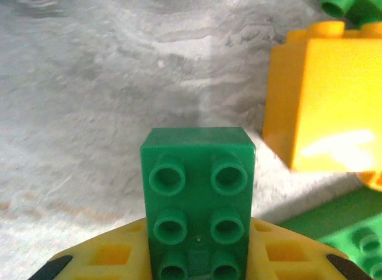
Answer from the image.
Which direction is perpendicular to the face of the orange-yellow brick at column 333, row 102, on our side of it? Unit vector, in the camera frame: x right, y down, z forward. (-0.04, 0.29, -0.96)
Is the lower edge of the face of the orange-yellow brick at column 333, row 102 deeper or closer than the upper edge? Deeper.
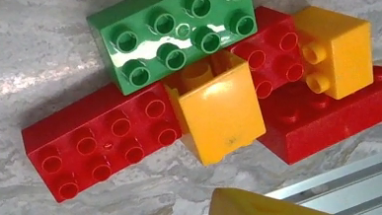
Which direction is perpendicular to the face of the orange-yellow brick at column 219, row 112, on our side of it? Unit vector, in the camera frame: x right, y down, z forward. (0.47, 0.43, -0.77)
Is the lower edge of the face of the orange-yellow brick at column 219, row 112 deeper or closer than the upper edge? Deeper.
